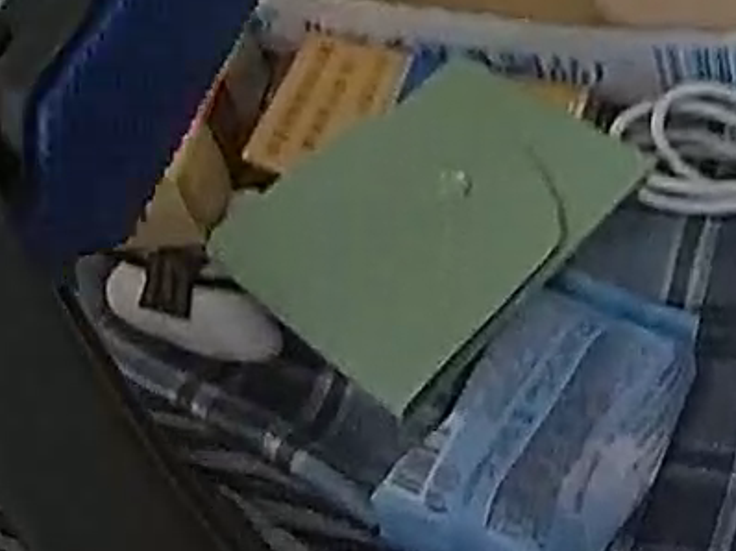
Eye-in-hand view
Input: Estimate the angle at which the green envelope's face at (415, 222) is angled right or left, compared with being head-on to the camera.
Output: Left by 15 degrees.
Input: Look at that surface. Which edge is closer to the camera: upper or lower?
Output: Lower.
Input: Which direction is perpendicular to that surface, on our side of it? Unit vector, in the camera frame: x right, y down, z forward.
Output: x=-0.24, y=-0.51, z=-0.83
